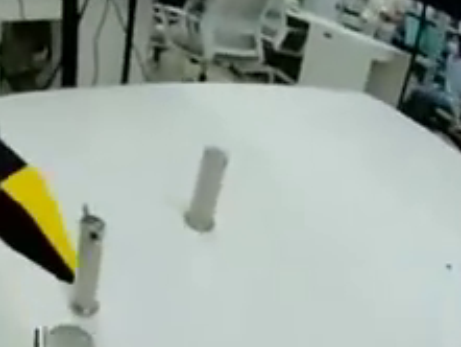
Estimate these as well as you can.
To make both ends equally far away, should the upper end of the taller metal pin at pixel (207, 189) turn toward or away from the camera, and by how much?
Turn it 26 deg away from the camera
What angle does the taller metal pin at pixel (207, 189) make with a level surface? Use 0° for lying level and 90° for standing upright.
88 deg
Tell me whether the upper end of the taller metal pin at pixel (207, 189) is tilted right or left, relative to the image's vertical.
Right
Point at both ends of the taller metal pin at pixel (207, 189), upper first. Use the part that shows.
(217, 147) and (195, 230)
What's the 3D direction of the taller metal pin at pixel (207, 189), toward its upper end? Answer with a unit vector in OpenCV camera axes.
x=0.27, y=-0.88, z=-0.39
